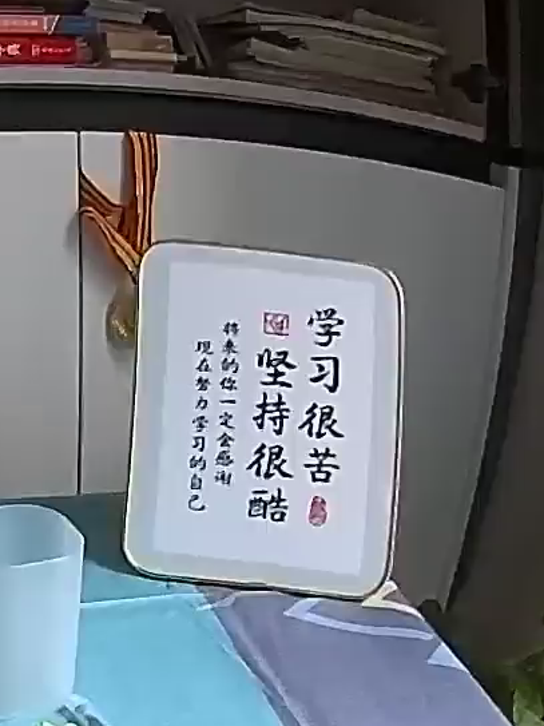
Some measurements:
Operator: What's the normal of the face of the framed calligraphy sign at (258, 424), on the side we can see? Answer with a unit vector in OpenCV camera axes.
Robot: (0.14, -0.19, -0.97)
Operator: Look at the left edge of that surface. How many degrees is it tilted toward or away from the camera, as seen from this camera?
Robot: toward the camera by 7°
